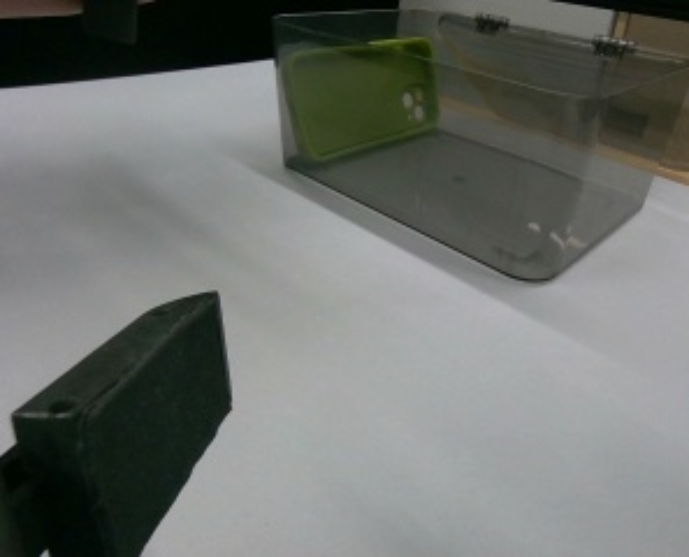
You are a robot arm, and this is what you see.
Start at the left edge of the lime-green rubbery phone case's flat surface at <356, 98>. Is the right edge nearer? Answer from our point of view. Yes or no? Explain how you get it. Normal (right, down, forward): x=-0.76, y=0.38, z=-0.53
Result: Yes.
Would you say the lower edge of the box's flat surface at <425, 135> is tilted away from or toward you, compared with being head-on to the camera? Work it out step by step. Normal (right, down, forward): x=-0.74, y=0.39, z=-0.55
Result: Away.
